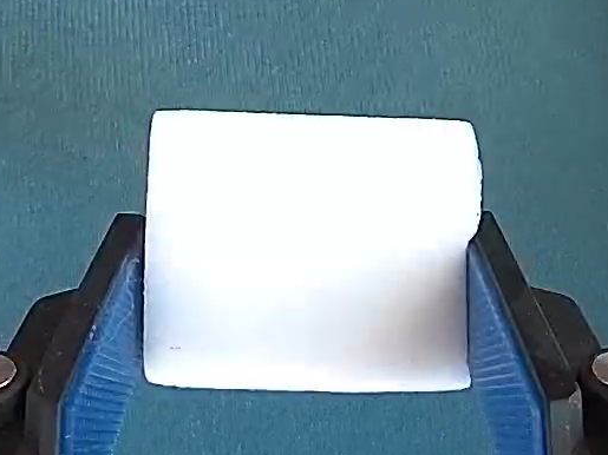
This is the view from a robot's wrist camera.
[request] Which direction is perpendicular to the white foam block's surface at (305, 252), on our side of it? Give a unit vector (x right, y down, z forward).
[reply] [0.12, 0.00, -0.99]
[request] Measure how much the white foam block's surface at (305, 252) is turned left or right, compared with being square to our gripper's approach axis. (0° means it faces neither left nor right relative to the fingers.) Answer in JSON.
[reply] {"direction": "right", "degrees": 8}
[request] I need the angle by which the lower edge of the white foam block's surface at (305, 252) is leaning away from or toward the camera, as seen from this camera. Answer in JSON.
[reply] {"direction": "away", "degrees": 2}
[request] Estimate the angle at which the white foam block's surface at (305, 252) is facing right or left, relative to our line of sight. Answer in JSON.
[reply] {"direction": "right", "degrees": 7}
